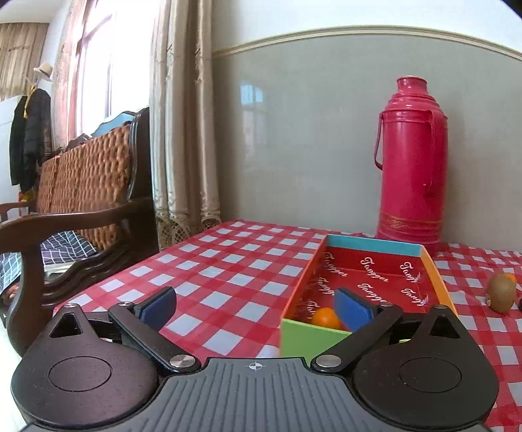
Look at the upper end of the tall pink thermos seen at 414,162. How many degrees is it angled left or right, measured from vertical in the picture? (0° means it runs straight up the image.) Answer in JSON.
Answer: {"direction": "none", "degrees": 0}
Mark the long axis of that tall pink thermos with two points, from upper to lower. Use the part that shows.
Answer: 407,76 and 408,248
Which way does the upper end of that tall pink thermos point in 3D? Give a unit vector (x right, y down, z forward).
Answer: x=-0.05, y=-0.97, z=-0.22
